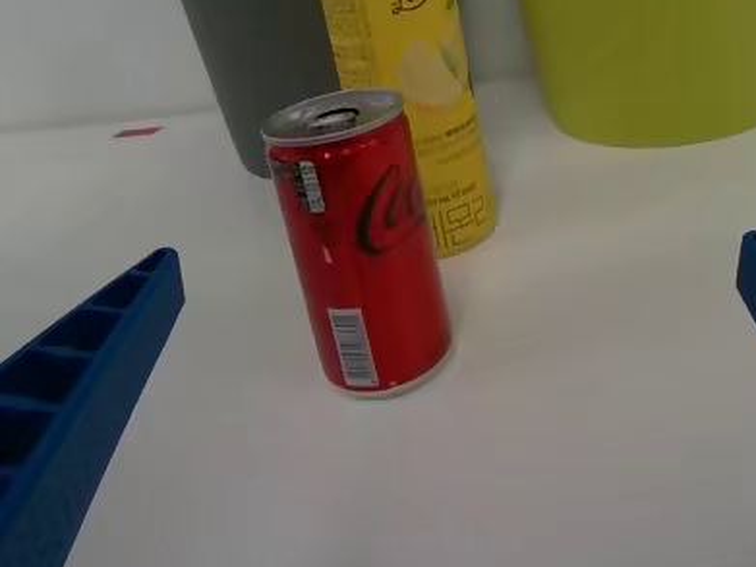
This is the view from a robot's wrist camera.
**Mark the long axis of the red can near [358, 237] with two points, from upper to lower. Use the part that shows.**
[326, 95] and [393, 390]

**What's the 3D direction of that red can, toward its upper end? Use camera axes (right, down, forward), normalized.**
(-0.21, -0.86, -0.47)

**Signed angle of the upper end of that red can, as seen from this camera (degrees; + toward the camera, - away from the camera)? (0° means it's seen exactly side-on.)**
26

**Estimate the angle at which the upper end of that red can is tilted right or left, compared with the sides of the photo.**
13° left

